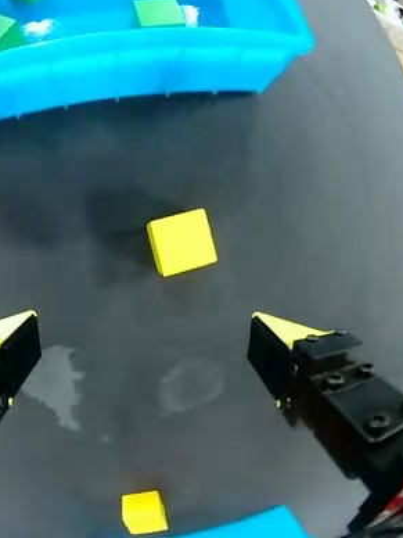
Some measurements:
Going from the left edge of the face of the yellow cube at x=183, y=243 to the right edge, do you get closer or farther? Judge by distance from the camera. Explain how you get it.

Normal (right, down, forward): [0.25, 0.07, -0.97]
Result: Farther

